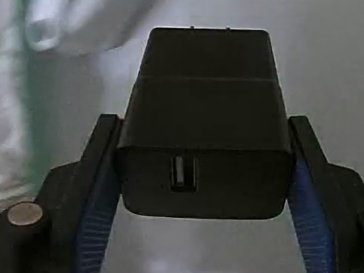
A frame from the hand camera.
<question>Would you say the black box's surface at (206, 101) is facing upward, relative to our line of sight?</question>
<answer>Yes.</answer>
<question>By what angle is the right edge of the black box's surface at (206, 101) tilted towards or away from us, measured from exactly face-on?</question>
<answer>Away by 2 degrees.</answer>
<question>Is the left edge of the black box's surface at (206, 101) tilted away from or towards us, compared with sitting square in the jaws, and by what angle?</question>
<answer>Towards by 1 degree.</answer>
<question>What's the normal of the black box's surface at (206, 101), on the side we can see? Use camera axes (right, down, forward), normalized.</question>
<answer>[-0.01, -0.65, -0.76]</answer>
